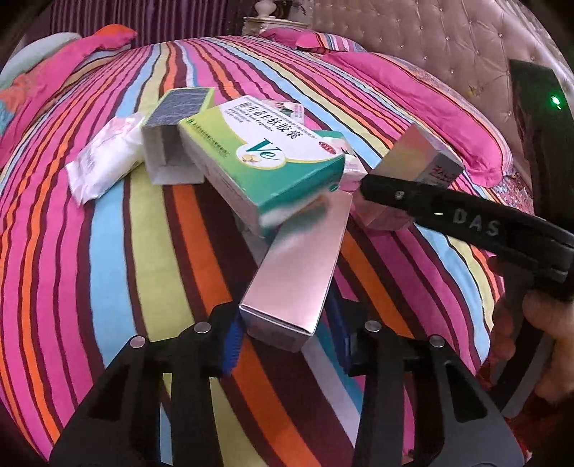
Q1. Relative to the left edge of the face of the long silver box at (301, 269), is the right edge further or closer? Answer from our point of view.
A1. Further.

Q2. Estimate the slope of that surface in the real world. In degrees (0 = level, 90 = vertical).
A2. 6 deg.

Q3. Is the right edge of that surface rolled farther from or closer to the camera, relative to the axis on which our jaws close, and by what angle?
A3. Farther by 5 deg.

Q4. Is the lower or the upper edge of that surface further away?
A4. Upper.

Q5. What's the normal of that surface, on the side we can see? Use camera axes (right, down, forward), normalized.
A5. x=0.10, y=-0.57, z=-0.81

